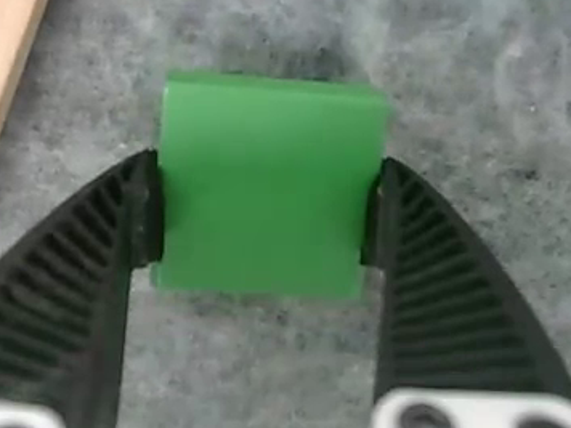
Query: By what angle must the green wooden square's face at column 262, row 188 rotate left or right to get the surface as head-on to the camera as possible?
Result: Turn it 1 degree left.
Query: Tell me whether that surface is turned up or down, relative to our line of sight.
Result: Down.
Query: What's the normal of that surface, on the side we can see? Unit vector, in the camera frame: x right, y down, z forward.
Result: x=0.05, y=0.38, z=-0.93
